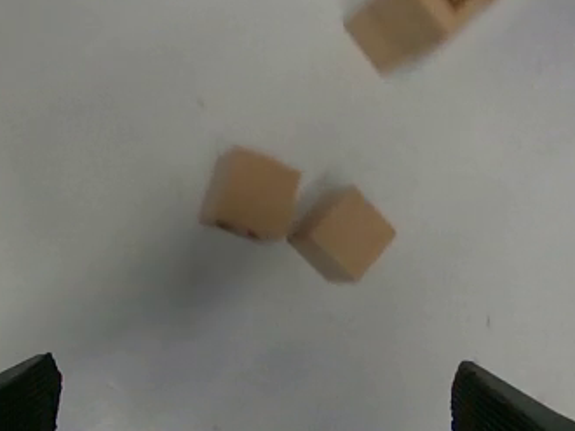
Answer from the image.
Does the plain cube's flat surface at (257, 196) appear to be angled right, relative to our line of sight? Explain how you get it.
Normal (right, down, forward): x=0.28, y=-0.08, z=-0.96
Result: Yes

